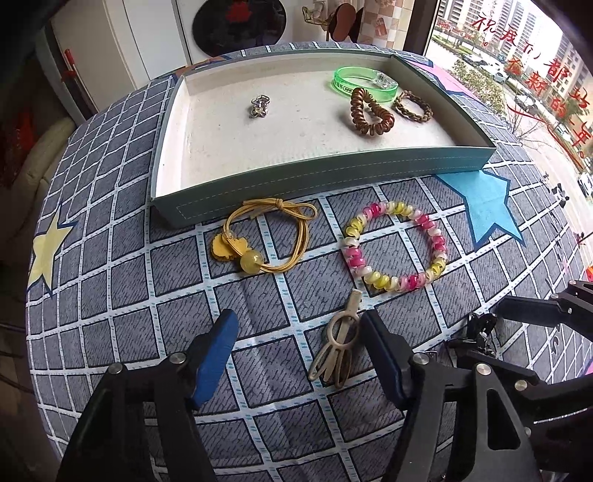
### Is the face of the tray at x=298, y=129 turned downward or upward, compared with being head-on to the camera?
Upward

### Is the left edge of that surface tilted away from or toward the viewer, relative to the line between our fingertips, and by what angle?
Away from the viewer by 1°

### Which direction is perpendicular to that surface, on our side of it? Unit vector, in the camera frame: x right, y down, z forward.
x=-0.02, y=-0.41, z=-0.91

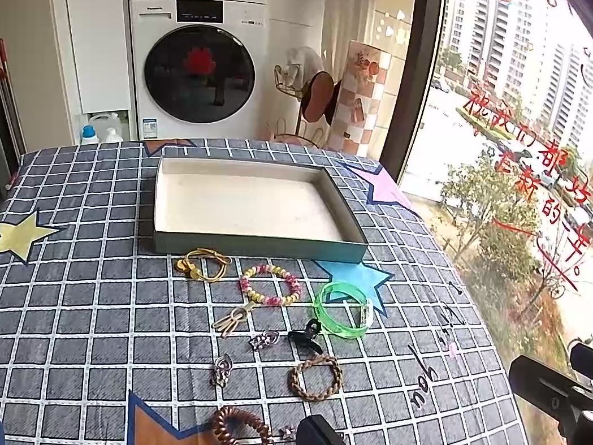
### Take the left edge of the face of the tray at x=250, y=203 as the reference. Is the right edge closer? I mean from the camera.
No

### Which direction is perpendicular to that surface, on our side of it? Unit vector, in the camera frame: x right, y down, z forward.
x=0.24, y=-0.79, z=-0.56

